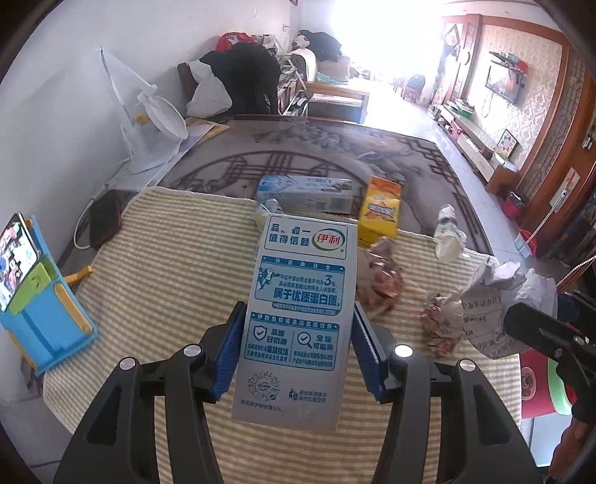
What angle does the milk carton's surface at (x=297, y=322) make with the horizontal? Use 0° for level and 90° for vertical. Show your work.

Normal (right, down, forward): [0.01, -0.39, -0.92]
Up: [0.04, -0.62, -0.78]
Result: 16°

